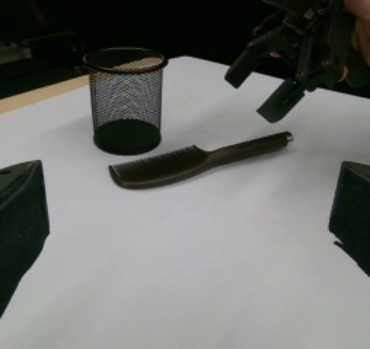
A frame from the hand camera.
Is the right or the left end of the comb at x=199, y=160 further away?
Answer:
right
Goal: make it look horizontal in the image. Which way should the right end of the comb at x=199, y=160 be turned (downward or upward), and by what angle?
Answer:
turn it 14° down
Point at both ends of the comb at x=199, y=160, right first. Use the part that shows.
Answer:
x=292, y=138 and x=112, y=181
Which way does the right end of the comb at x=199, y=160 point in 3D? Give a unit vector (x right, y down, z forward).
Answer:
[0.91, -0.23, 0.34]
